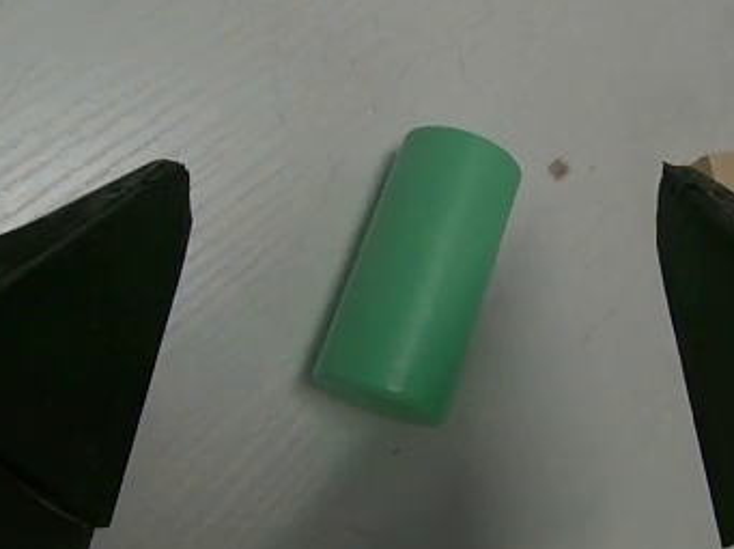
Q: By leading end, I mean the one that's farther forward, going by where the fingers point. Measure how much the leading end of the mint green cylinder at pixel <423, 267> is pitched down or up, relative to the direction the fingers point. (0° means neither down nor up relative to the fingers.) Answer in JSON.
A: {"direction": "up", "degrees": 11}
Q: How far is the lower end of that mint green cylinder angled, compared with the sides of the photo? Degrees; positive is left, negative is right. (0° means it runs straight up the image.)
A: 18
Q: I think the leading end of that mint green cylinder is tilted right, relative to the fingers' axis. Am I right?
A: Yes
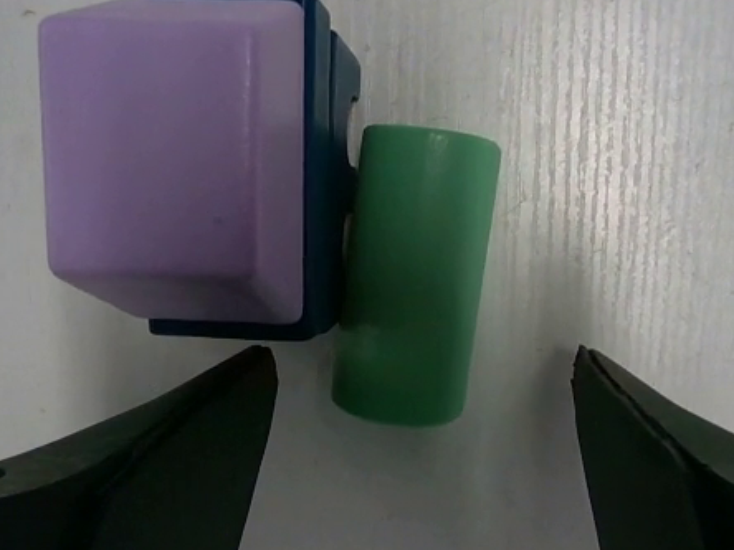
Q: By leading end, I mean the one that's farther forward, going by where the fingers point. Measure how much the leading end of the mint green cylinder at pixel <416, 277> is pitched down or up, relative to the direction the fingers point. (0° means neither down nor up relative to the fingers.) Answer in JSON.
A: {"direction": "up", "degrees": 50}
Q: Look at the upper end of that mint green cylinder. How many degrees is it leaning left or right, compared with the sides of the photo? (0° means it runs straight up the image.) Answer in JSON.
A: {"direction": "right", "degrees": 6}
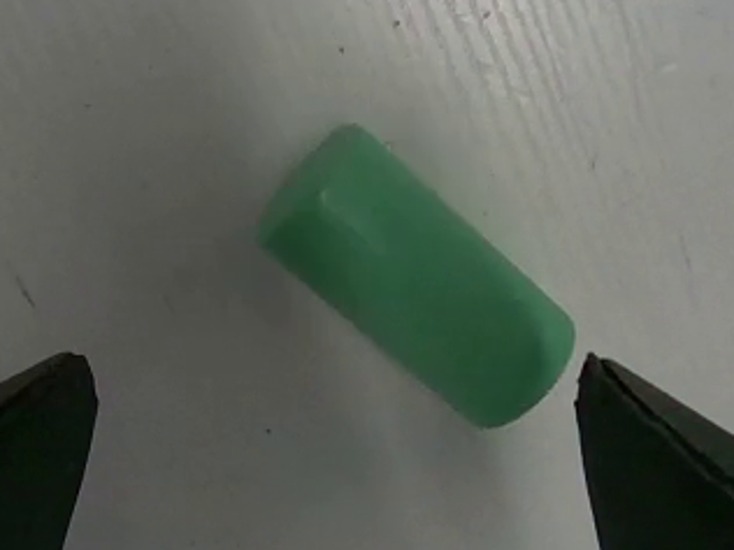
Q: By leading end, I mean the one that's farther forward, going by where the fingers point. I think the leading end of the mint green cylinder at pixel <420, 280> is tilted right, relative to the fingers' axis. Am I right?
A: No
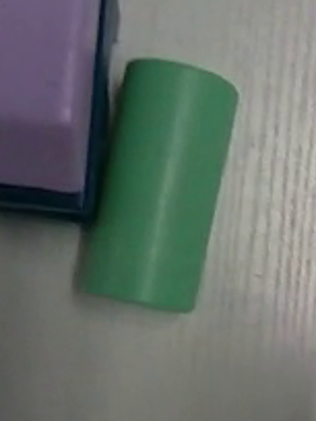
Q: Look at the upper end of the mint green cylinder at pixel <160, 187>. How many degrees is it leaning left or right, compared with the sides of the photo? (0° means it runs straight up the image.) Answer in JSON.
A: {"direction": "right", "degrees": 11}
